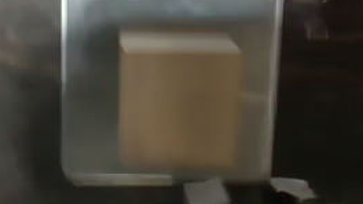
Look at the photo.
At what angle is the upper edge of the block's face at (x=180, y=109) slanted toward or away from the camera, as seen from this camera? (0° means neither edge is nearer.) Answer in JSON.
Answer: {"direction": "toward", "degrees": 17}
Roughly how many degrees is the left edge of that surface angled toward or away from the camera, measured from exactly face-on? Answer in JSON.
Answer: {"direction": "toward", "degrees": 5}
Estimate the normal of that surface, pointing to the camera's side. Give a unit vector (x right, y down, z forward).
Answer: x=0.09, y=0.28, z=-0.96
